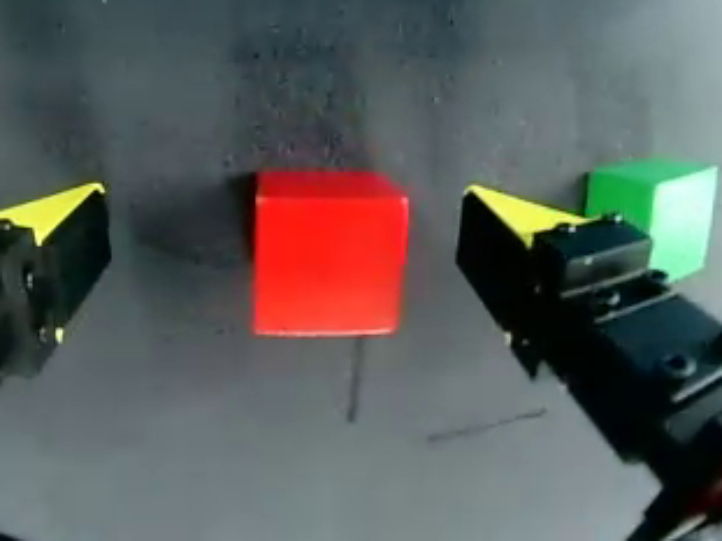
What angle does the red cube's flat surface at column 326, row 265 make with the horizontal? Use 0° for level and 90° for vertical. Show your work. Normal (right, down, forward): [0.19, 0.35, -0.92]
Up: [0.18, 0.36, -0.92]
Result: 1°.
